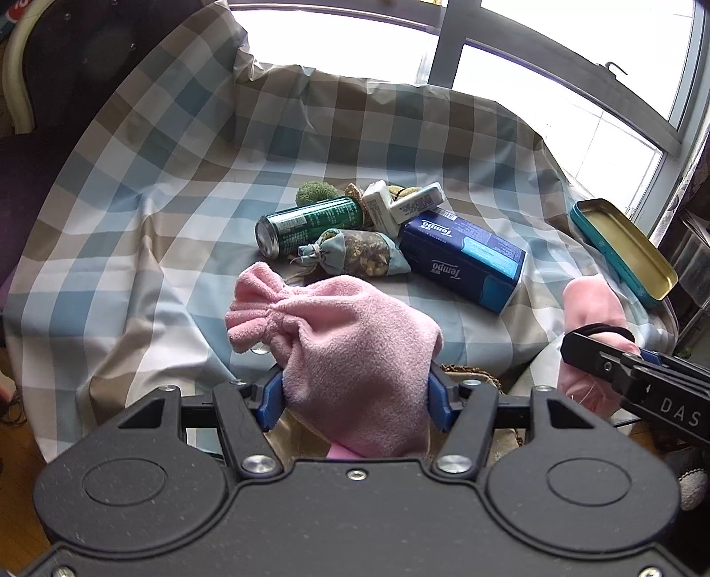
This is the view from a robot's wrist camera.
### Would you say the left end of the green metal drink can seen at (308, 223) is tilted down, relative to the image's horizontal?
Yes

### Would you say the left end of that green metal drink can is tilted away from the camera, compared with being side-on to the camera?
No

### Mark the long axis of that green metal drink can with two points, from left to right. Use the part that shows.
(257, 244) and (360, 204)

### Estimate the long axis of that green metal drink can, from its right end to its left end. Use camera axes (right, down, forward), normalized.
x=-0.75, y=0.41, z=-0.52

